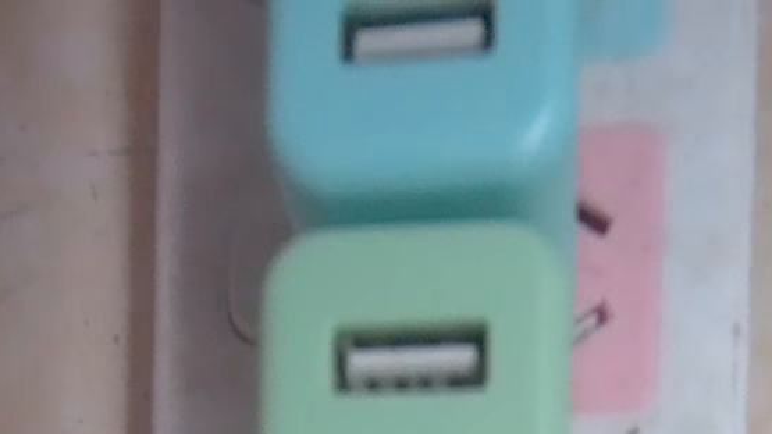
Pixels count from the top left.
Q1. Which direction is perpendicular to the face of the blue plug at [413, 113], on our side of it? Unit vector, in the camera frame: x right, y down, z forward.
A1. [-0.13, -0.55, -0.83]

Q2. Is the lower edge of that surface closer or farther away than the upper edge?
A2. Closer.

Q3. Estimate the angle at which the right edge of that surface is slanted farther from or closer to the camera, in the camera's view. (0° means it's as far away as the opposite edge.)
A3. 7° closer.

